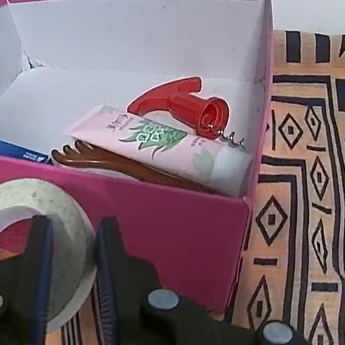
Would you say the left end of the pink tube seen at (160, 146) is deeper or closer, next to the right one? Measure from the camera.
deeper
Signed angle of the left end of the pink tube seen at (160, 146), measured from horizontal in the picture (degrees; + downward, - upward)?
-20
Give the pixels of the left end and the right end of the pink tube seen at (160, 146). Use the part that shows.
(72, 115) and (248, 178)
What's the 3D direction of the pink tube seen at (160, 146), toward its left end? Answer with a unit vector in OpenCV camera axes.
(-0.86, -0.33, 0.39)
